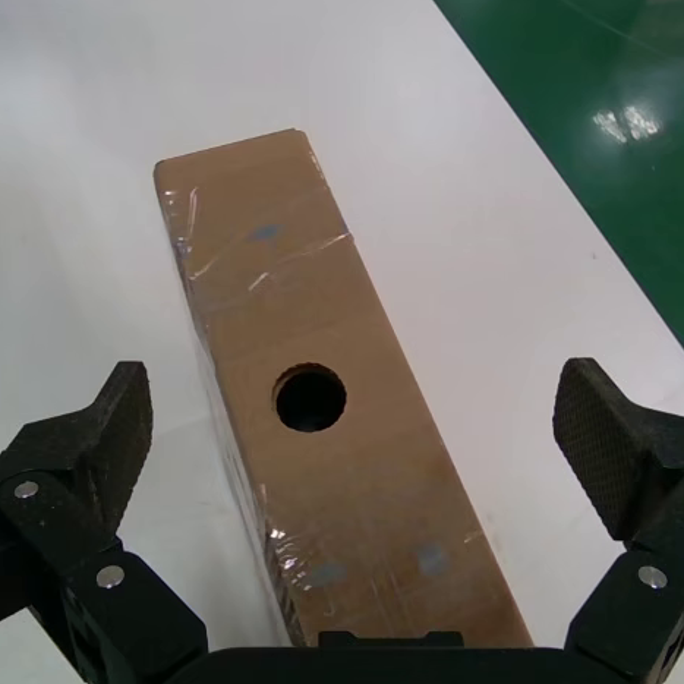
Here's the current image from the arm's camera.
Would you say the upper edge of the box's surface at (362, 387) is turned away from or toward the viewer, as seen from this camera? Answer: Away from the viewer.
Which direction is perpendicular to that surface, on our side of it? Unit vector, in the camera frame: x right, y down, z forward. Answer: (0.07, -0.42, -0.91)
